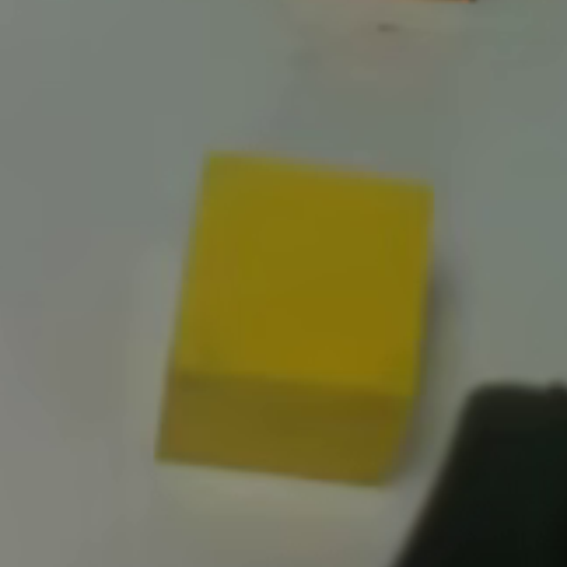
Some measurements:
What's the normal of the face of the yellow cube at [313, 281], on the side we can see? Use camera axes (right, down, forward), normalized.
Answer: x=0.16, y=-0.37, z=-0.92
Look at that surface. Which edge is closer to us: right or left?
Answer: Left.
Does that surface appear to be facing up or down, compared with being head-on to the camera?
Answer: Up.
